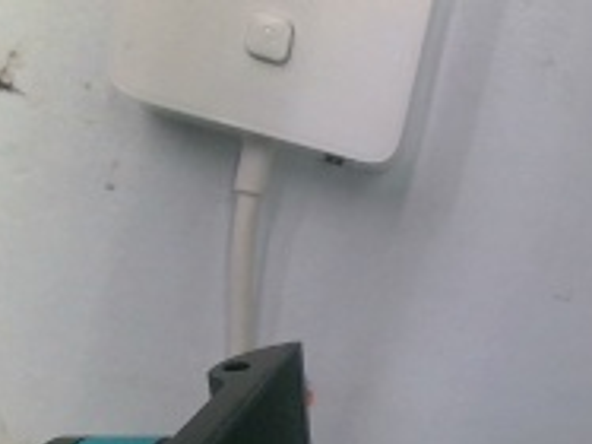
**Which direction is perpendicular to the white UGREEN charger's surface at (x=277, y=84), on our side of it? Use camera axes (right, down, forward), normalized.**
(-0.11, -0.02, -0.99)

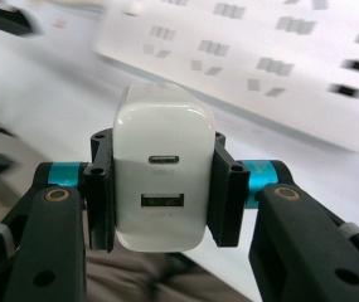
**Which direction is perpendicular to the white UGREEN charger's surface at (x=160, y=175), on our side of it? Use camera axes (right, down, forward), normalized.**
(0.15, 0.29, -0.94)

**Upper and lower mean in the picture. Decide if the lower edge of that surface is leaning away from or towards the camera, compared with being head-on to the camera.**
away from the camera

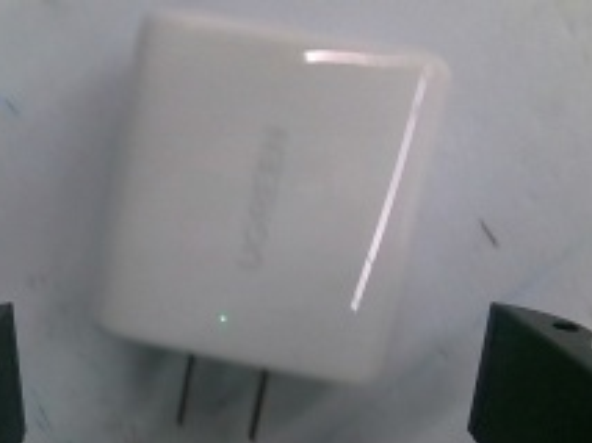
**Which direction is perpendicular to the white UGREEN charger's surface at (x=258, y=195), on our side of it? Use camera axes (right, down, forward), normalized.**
(0.08, -0.06, -0.99)

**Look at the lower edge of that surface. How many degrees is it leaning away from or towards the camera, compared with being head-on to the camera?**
towards the camera by 6°

